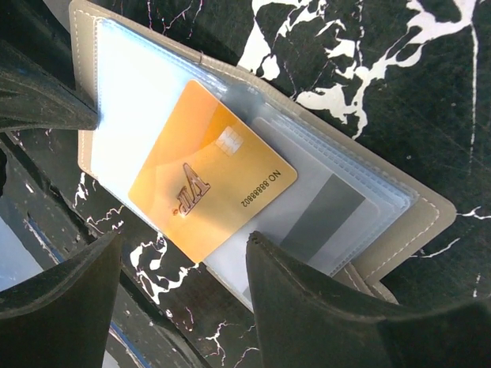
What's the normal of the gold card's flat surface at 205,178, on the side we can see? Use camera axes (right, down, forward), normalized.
[-0.47, 0.45, -0.76]

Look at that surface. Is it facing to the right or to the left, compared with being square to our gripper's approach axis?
left

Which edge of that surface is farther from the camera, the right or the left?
left

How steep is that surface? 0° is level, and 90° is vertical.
4 deg

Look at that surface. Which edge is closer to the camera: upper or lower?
upper

